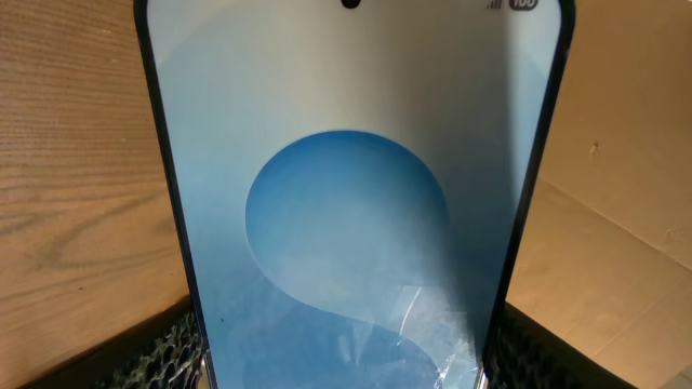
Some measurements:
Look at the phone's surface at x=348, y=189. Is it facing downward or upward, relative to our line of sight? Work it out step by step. Normal (right, down, forward): [-0.05, 0.38, -0.92]
Result: downward
